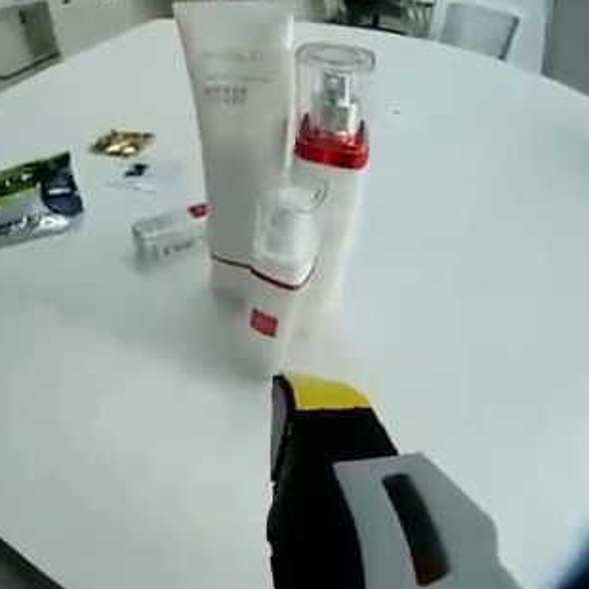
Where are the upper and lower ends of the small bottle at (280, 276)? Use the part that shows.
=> (291, 179) and (259, 372)
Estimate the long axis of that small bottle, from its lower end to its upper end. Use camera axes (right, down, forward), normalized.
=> x=0.15, y=-0.74, z=-0.66
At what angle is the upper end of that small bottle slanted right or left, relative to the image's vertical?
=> right by 9°
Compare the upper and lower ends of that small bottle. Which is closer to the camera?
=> the upper end
